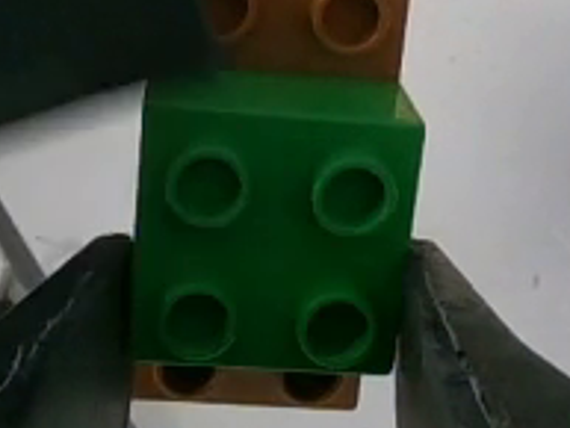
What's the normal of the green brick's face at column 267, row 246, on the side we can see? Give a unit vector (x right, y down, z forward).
x=0.04, y=0.39, z=-0.92
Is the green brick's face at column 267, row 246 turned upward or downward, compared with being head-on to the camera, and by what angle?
Down by 24°.
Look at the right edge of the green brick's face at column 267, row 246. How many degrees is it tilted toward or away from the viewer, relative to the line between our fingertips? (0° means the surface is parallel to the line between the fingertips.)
Away by 4°.
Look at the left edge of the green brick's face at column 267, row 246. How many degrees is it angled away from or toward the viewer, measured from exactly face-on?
Toward by 1°.
